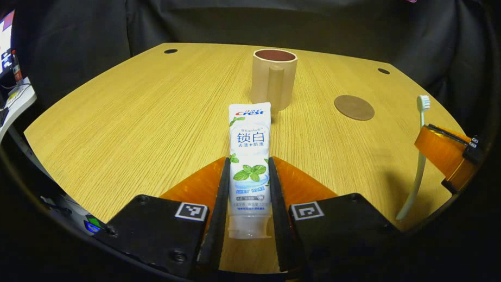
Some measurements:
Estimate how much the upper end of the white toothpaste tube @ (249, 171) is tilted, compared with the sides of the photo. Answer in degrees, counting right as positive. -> 0
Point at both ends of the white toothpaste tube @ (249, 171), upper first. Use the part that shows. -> (250, 101) and (249, 239)
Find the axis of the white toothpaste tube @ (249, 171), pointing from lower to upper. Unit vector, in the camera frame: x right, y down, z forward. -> (0.00, -0.96, 0.29)
